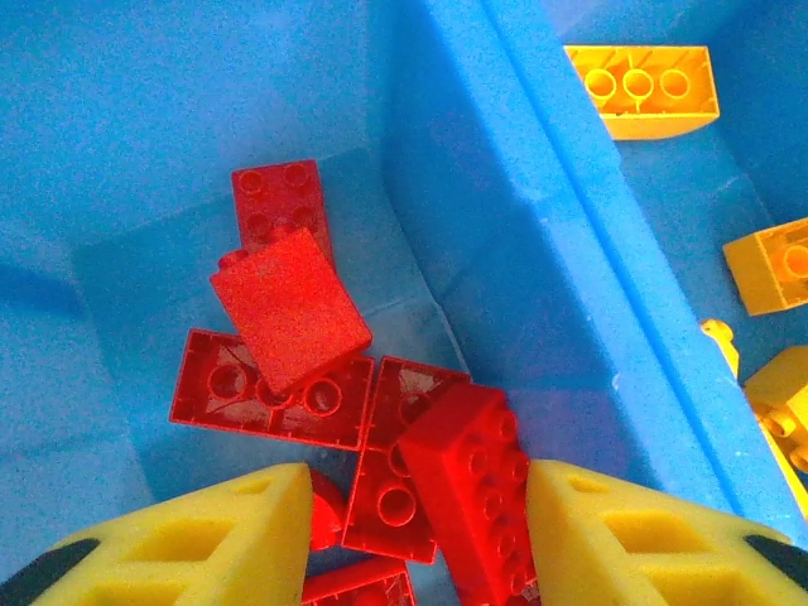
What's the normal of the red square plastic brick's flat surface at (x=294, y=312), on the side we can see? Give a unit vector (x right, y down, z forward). x=0.03, y=-0.16, z=-0.99
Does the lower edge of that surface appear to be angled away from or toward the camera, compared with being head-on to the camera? Toward.
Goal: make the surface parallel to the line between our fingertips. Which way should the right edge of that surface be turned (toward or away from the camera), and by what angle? Turn it 3° toward the camera.
